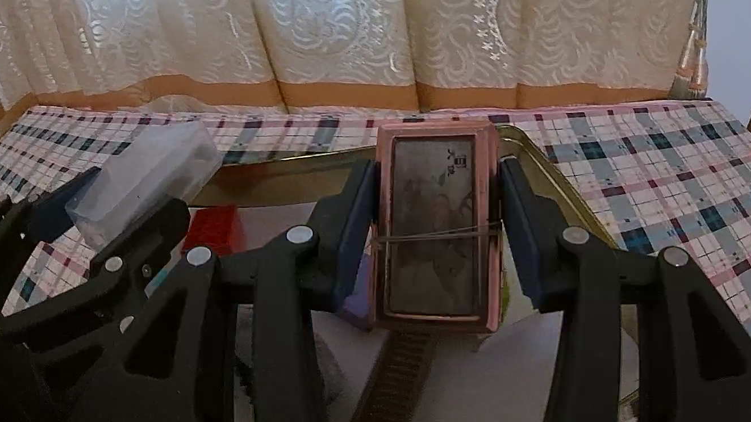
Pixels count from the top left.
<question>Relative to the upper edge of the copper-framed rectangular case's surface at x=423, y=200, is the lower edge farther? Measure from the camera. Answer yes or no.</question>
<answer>No.</answer>
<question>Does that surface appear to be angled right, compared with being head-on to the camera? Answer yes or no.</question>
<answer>No.</answer>
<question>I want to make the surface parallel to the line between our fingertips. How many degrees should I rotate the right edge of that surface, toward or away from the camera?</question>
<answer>Turn it away from the camera by 8 degrees.</answer>
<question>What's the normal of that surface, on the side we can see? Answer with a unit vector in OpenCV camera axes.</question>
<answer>x=-0.29, y=-0.20, z=-0.94</answer>
